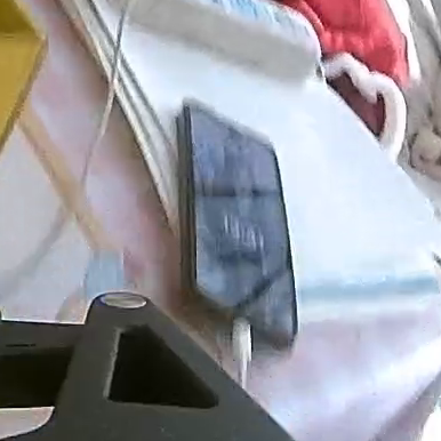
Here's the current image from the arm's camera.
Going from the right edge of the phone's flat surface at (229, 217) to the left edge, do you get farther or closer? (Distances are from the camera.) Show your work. Normal (right, down, forward): x=0.57, y=-0.64, z=-0.51
Result: Closer
